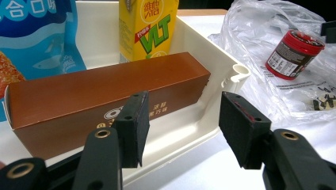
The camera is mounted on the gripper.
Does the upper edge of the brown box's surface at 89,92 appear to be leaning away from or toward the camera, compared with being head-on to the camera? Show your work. Normal (right, down, forward): [0.22, -0.66, -0.71]
Result: Away.
